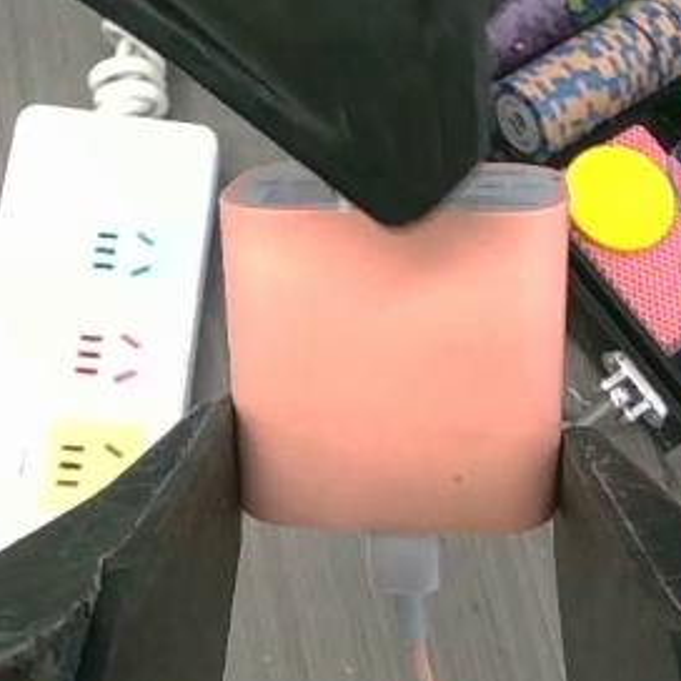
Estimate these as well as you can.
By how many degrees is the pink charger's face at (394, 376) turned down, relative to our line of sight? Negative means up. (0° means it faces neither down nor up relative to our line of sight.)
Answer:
22
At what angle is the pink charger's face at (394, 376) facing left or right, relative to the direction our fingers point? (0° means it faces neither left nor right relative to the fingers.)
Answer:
2° left
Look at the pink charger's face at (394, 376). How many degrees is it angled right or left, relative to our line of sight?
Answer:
3° left
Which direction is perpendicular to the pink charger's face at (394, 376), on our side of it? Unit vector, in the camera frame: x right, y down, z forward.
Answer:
x=-0.10, y=0.35, z=-0.93
